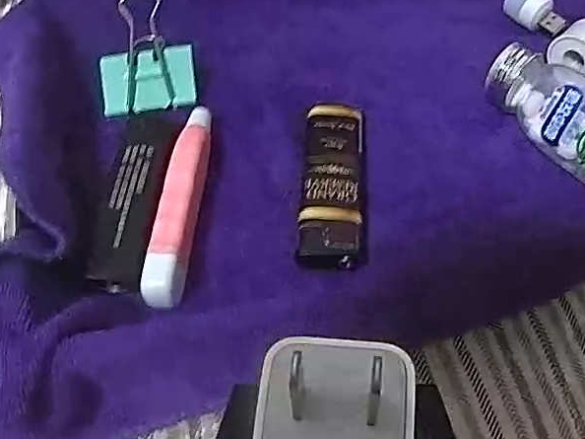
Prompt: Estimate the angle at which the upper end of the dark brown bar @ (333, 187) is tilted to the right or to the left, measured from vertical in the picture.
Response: to the right by 3 degrees

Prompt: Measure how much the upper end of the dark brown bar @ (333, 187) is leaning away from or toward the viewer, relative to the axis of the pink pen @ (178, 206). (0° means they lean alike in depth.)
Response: 0 degrees

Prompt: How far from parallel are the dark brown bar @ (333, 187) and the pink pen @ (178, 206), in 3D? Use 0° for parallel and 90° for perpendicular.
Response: 1 degree

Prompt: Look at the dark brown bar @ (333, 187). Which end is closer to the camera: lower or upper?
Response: the lower end

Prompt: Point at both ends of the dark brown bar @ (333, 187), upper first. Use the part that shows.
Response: (338, 104) and (329, 269)

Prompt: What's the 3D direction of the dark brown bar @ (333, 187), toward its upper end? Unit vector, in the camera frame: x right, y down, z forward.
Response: (0.08, -0.79, 0.61)

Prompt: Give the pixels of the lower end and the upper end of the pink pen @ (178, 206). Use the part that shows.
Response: (158, 308) and (202, 105)

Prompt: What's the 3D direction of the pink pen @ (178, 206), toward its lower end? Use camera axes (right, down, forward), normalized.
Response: (-0.05, 0.79, -0.61)

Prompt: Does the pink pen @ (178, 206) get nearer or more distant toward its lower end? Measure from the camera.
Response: nearer

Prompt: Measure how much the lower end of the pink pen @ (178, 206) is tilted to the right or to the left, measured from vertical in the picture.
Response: to the left by 12 degrees

